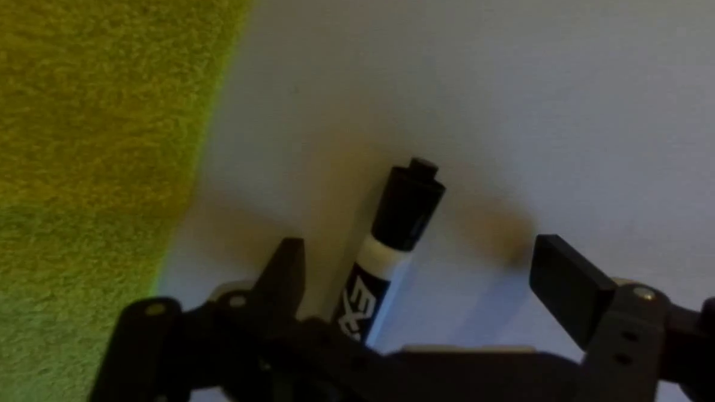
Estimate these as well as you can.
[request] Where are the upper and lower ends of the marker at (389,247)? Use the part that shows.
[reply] (427,160) and (349,336)
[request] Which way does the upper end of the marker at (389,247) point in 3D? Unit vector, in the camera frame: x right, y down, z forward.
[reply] [0.36, -0.88, -0.30]
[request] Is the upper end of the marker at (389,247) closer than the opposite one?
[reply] yes
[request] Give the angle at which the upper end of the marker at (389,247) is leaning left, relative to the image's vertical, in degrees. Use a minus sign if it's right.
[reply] -24
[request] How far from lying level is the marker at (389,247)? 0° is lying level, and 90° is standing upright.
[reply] 1°
